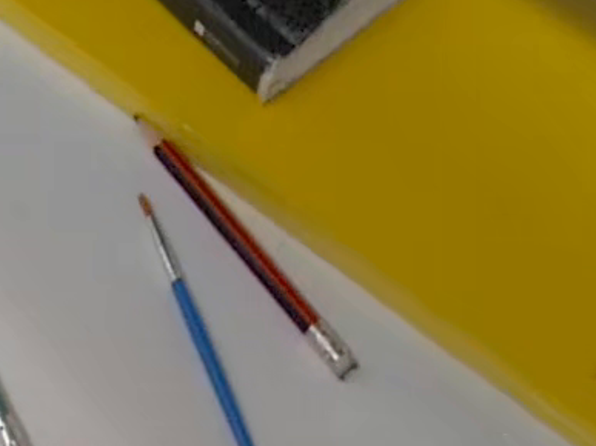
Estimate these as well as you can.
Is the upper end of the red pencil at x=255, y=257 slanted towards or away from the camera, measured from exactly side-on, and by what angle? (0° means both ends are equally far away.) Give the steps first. Ends: upper x=156, y=140; lower x=351, y=373
Axis, lower to upper (right, down, forward): [-0.65, -0.69, 0.33]
Result: Away by 20 deg.
